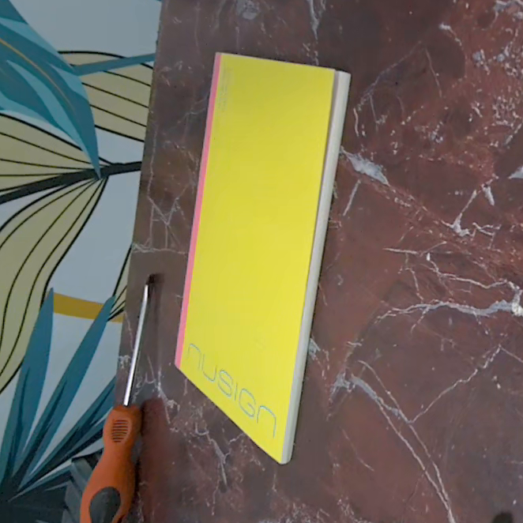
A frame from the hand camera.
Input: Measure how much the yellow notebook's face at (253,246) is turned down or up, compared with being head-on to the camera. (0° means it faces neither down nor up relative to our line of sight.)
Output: 2° up
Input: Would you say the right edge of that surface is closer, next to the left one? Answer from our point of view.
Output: Yes
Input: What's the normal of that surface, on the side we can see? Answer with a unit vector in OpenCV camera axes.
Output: [-0.89, 0.00, -0.45]
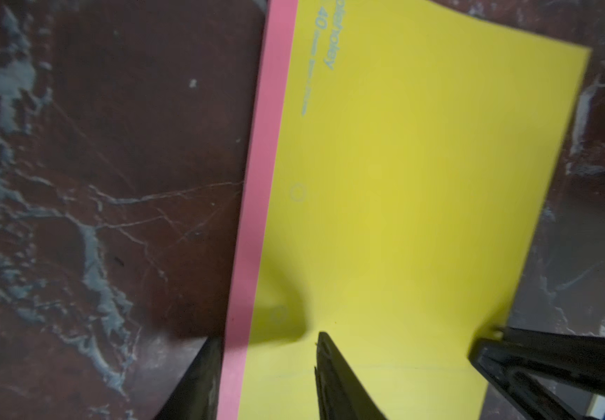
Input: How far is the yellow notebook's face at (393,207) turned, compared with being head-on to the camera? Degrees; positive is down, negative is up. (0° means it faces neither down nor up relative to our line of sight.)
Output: 13
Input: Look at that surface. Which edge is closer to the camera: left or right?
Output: Left
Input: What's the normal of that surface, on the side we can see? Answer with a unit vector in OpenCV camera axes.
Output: [0.33, 0.18, -0.93]
